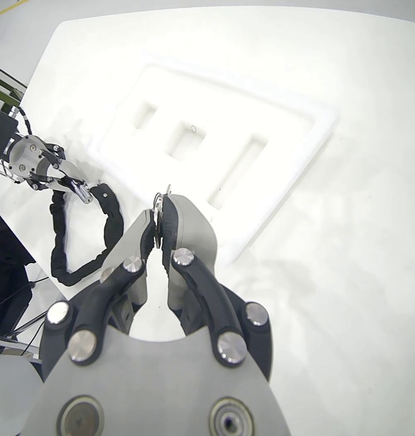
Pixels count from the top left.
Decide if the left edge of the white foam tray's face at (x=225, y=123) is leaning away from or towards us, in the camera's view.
Away.
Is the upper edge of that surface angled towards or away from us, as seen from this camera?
Away.
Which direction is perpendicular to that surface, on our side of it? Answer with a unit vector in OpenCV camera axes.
x=-0.28, y=-0.10, z=-0.96
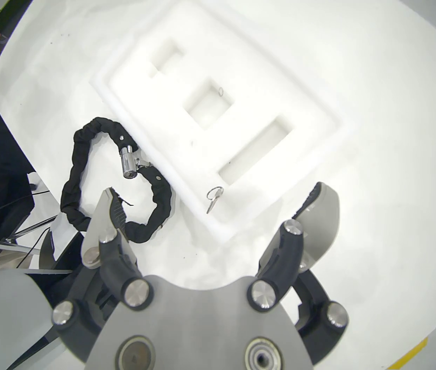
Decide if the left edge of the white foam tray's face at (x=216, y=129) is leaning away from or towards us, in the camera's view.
Away.
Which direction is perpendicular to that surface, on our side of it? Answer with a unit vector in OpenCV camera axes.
x=-0.15, y=0.04, z=-0.99
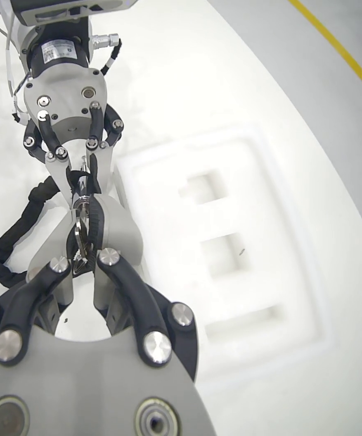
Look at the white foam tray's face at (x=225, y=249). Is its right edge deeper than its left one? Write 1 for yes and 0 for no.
1
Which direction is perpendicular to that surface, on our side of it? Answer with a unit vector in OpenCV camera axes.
x=0.30, y=-0.13, z=-0.94
